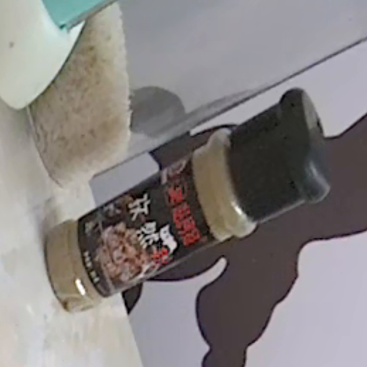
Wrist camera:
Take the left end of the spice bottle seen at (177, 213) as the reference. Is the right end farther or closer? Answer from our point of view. Closer.
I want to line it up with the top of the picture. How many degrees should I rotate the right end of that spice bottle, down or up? Turn it down by 29 degrees.
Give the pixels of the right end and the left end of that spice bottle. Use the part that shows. (323, 133) and (51, 282)
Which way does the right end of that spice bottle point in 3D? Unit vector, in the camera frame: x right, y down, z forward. x=0.89, y=-0.39, z=-0.23
